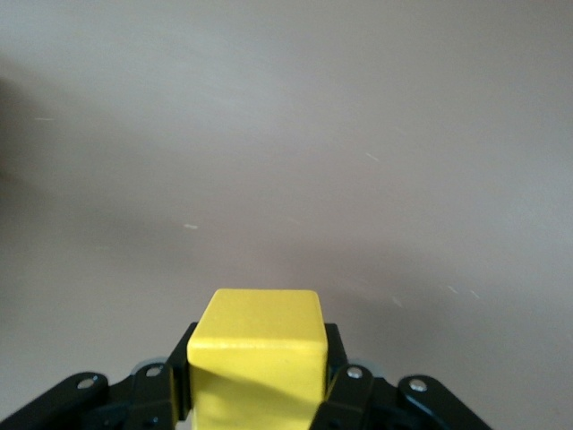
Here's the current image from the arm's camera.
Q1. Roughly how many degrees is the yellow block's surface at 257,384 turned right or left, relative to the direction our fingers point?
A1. 0 deg

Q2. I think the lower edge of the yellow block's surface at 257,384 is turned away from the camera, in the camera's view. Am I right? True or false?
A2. True

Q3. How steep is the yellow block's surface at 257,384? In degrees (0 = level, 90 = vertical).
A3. 7 deg

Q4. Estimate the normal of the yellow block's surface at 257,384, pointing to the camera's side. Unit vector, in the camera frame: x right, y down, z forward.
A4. x=0.01, y=0.11, z=-0.99

